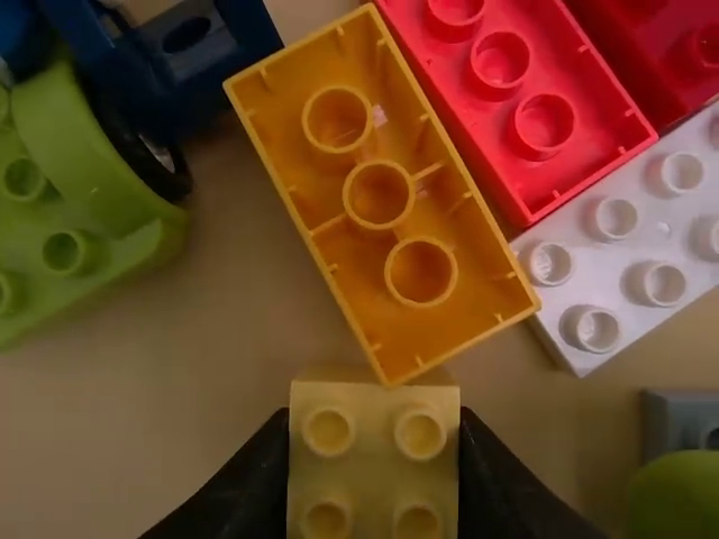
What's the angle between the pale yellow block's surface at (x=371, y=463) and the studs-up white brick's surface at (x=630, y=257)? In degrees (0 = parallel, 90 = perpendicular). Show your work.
Normal (right, down, forward): [-0.05, -0.09, -0.99]
Other normal: [-0.07, -0.03, -1.00]
Result: 4°
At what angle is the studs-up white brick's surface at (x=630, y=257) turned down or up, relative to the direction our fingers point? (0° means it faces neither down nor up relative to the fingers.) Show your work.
Normal (right, down, forward): [-0.07, -0.03, -1.00]
Fingers: [0.02, -0.43, 0.90]
Result: 27° up
